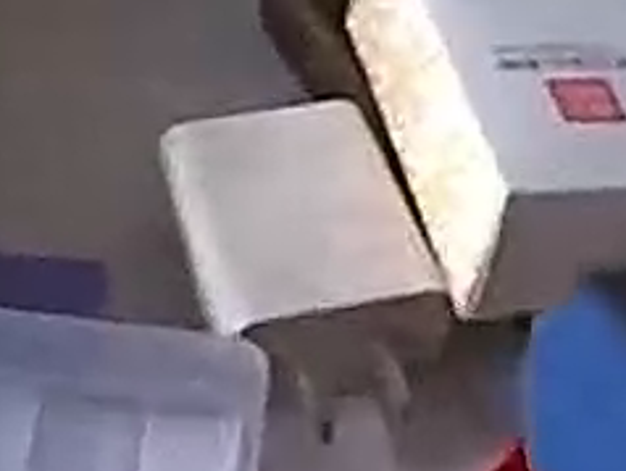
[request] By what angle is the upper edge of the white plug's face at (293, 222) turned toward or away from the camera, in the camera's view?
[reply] away from the camera by 42 degrees
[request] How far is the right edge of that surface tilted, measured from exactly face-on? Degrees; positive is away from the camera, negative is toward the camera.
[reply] 2
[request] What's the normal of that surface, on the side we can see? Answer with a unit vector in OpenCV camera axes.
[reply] (0.04, -0.67, -0.74)
